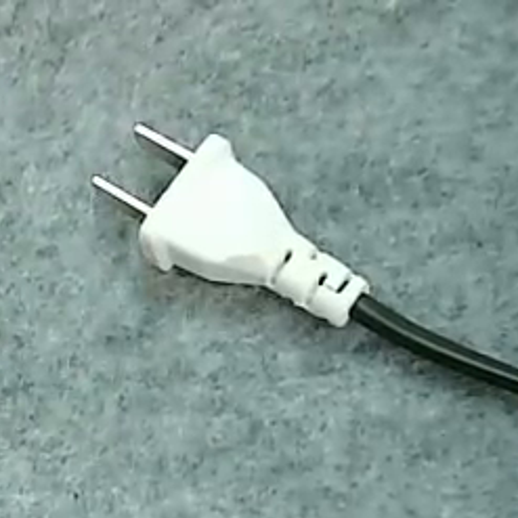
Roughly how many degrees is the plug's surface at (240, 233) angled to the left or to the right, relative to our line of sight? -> 1° to the left
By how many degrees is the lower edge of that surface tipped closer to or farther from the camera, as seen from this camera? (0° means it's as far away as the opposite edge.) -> 20° closer to the camera
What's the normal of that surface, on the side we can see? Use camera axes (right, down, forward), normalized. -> [0.01, -0.32, -0.95]
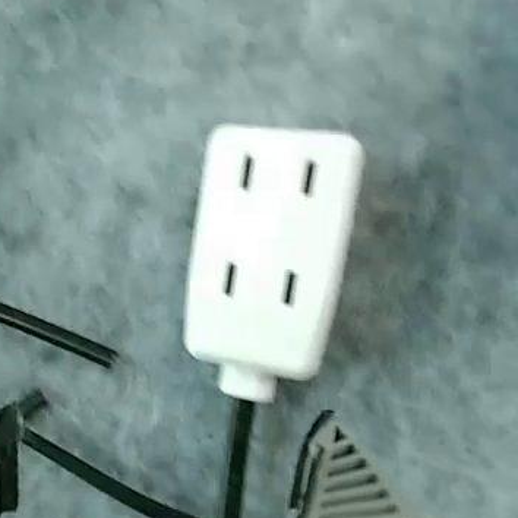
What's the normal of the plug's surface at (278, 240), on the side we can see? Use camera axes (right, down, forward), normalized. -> [-0.14, -0.01, -0.99]
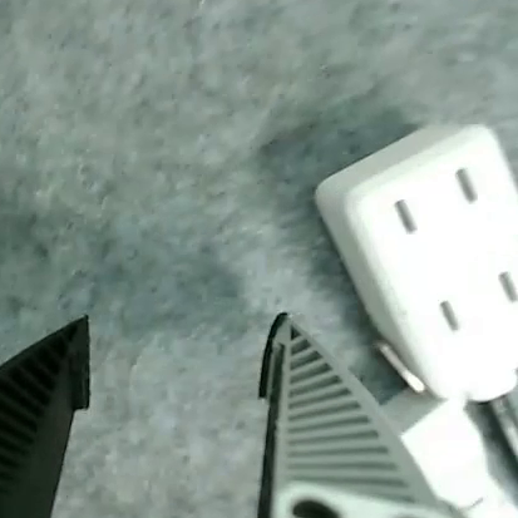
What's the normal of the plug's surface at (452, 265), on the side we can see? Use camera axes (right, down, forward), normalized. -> [0.18, 0.22, -0.96]
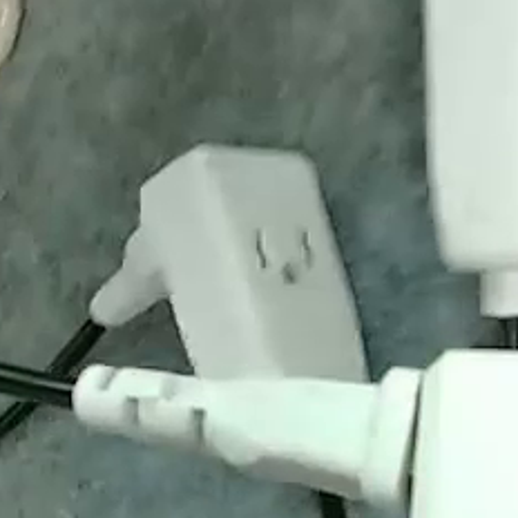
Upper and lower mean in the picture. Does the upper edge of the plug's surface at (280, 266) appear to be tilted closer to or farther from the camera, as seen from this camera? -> Farther from the camera
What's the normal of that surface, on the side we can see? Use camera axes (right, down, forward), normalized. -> [0.61, -0.39, -0.69]
